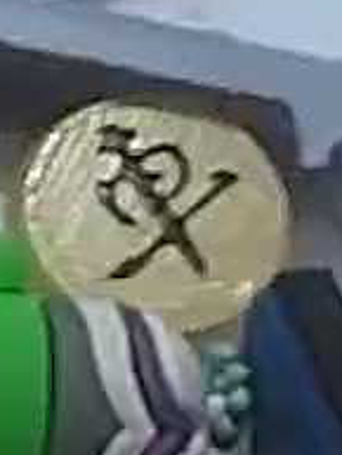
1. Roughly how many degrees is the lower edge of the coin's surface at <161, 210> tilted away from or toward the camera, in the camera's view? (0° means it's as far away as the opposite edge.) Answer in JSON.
{"direction": "toward", "degrees": 22}
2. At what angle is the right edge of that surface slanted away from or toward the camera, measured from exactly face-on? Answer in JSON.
{"direction": "away", "degrees": 13}
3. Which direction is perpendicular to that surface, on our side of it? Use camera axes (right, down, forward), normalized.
[0.21, -0.36, -0.91]
